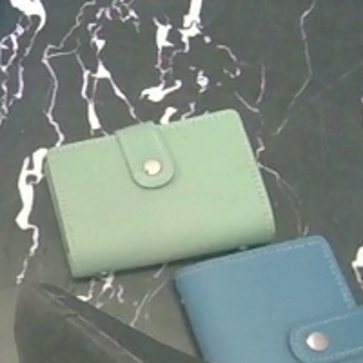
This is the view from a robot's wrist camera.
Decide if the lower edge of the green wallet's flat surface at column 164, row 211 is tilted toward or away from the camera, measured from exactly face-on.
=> toward
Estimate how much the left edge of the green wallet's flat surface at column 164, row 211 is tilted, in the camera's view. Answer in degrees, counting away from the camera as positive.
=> -6
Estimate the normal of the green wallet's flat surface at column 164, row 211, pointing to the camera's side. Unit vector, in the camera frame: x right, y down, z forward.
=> (0.12, -0.33, -0.94)
